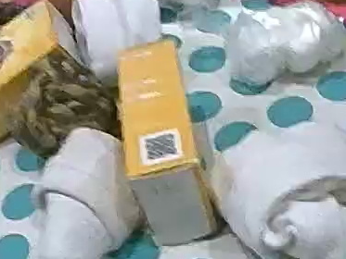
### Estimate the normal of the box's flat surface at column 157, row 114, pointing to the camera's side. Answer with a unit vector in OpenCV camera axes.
[-0.22, -0.67, -0.71]

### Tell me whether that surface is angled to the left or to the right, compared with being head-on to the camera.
left

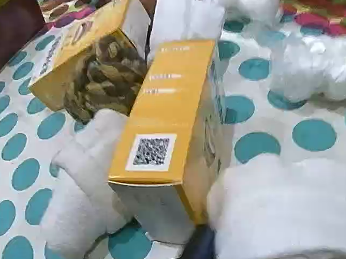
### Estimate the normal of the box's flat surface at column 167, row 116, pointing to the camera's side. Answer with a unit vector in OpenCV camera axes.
[-0.25, -0.66, -0.71]

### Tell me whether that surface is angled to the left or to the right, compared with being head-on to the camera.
left

